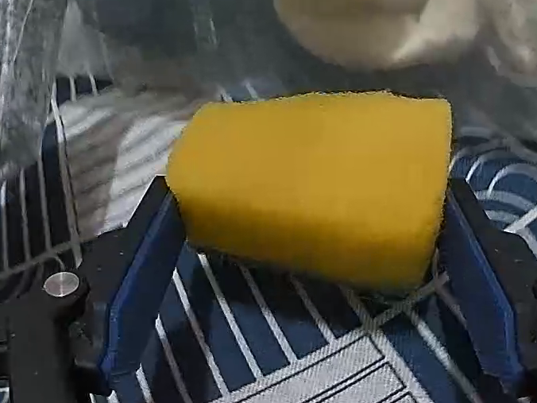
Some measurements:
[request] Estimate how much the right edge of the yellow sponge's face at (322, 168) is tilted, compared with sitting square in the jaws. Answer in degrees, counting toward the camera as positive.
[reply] 8
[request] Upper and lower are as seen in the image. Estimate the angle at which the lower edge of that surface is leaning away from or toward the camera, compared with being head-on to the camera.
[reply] toward by 33°
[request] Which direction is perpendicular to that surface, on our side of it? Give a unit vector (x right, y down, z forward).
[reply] x=-0.19, y=-0.49, z=-0.85
